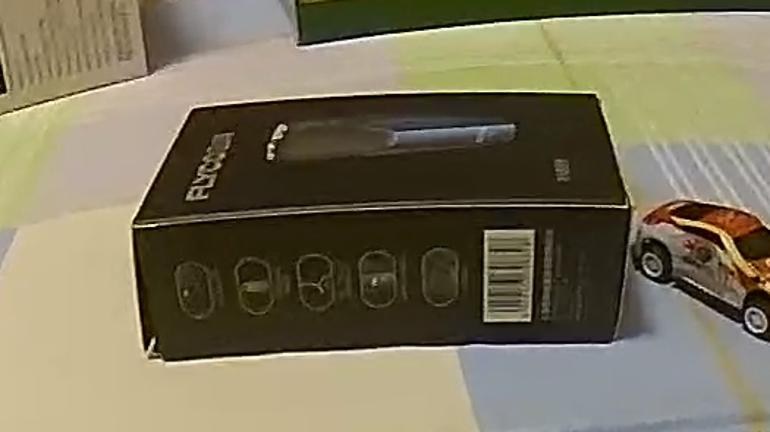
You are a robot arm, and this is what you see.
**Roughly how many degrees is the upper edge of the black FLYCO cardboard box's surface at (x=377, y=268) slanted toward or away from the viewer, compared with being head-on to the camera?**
toward the viewer by 30 degrees

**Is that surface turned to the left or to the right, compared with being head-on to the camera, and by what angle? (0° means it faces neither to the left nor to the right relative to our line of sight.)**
to the left by 2 degrees

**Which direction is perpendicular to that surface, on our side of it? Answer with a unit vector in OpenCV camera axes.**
(-0.03, 0.46, -0.89)

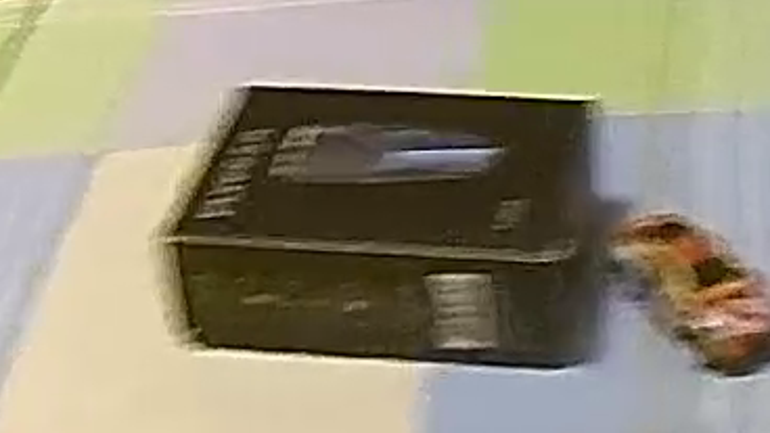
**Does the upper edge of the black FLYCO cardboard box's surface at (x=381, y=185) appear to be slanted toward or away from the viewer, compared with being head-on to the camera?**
away from the viewer

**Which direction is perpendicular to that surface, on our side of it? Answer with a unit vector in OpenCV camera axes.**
(-0.15, -0.77, -0.62)

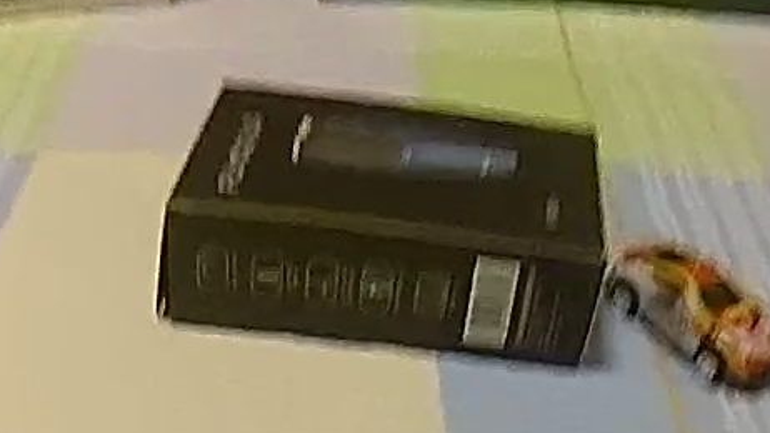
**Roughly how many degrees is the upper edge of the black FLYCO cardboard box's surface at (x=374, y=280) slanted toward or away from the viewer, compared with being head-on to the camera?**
toward the viewer by 33 degrees

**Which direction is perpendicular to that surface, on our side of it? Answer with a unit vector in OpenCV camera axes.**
(-0.08, 0.51, -0.86)

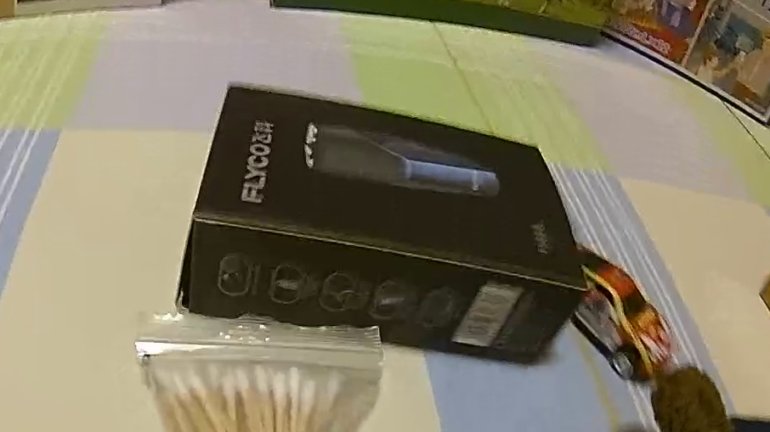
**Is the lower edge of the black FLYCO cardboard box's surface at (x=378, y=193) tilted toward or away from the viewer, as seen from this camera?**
toward the viewer

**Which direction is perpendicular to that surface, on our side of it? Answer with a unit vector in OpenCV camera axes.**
(0.26, -0.72, -0.64)

